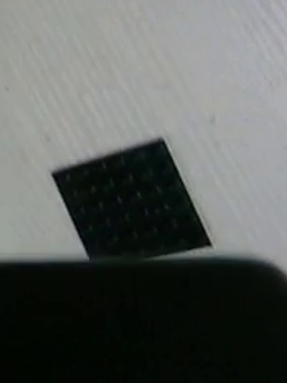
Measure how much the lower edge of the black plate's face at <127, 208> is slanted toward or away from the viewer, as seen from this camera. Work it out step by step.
Normal (right, down, forward): (0.00, 0.32, -0.95)
Result: Away by 20°.

